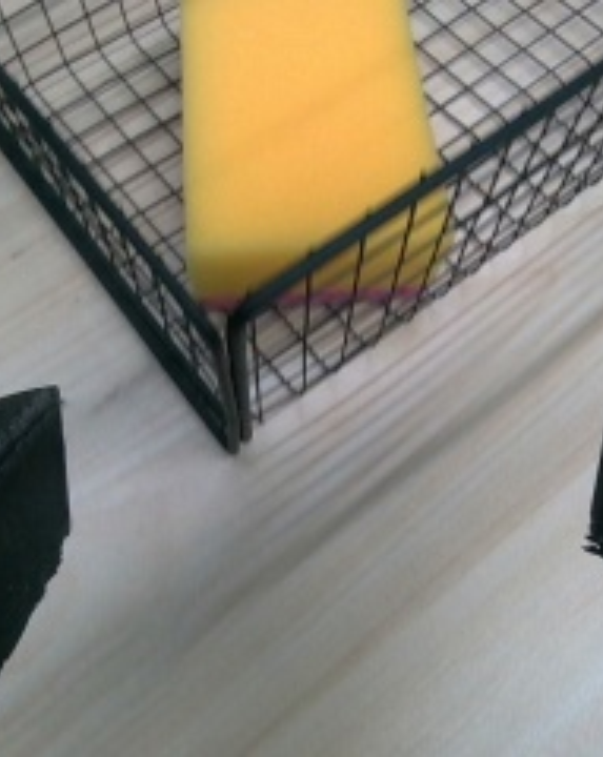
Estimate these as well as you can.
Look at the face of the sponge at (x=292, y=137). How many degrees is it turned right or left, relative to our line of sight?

1 deg right

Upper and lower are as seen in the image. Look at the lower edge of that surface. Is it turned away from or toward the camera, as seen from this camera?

toward the camera

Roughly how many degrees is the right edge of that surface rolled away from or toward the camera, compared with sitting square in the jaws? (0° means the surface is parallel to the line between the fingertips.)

1 deg toward the camera

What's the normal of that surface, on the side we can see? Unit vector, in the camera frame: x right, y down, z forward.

(0.02, -0.33, -0.94)

